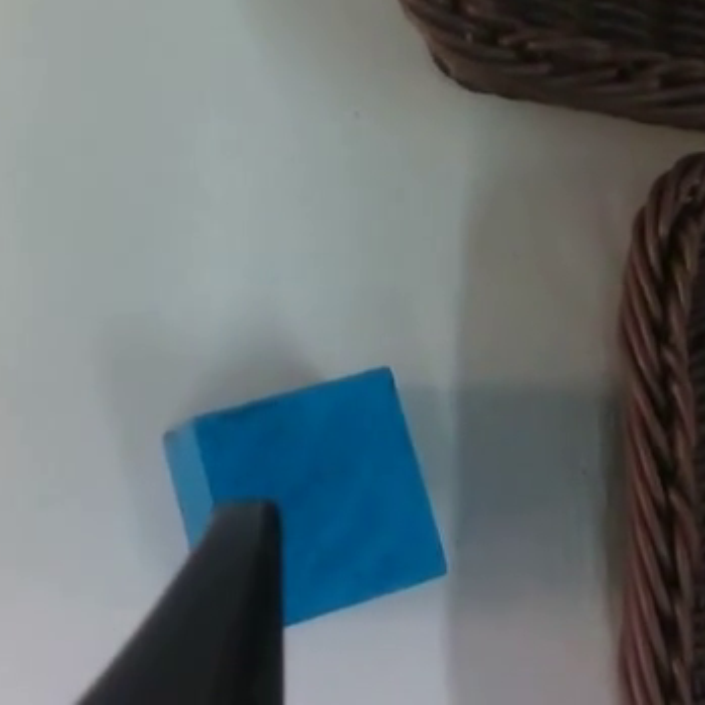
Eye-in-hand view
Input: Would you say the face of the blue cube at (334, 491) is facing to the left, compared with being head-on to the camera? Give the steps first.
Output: Normal (right, down, forward): (0.29, -0.16, -0.95)
Result: no
